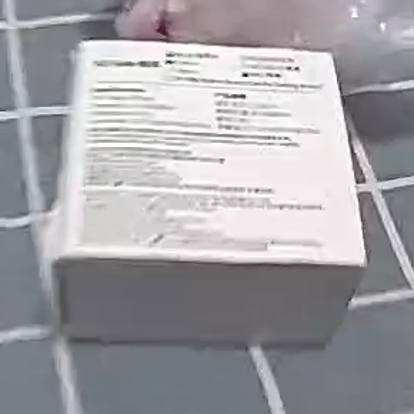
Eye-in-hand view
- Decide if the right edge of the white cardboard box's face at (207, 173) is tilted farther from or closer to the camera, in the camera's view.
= Farther.
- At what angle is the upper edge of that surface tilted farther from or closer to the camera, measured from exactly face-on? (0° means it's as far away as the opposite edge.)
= 37° farther.
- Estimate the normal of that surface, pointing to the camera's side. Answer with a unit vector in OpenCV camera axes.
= x=0.12, y=-0.57, z=-0.81
